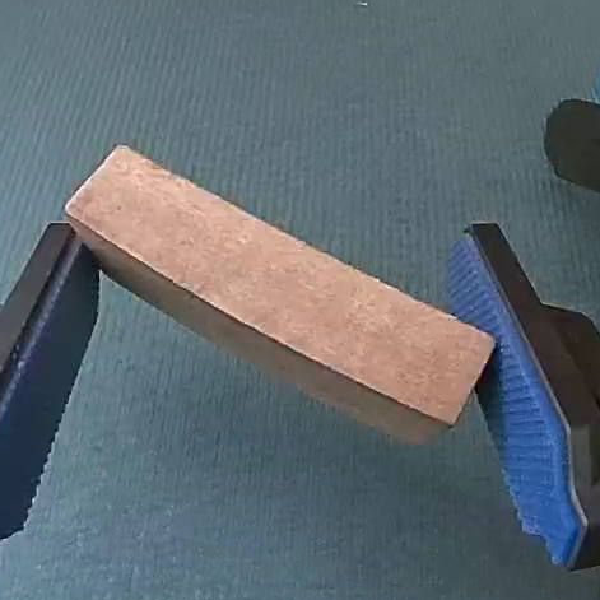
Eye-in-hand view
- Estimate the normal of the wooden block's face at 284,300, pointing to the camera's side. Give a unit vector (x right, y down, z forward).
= [0.02, -0.31, -0.95]
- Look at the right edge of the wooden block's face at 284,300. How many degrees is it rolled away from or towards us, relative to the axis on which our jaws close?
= 1° towards
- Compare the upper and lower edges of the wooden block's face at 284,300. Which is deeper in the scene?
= upper
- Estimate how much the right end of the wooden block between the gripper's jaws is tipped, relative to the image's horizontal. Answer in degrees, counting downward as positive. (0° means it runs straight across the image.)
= 30
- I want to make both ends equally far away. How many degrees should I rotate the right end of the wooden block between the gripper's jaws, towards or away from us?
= turn it 9° away from us
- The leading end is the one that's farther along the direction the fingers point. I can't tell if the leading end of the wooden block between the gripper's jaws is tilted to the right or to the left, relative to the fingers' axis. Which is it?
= left
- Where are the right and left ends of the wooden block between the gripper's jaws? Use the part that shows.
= 466,403 and 80,184
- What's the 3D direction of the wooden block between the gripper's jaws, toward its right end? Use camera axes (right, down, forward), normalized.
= [0.86, 0.49, -0.12]
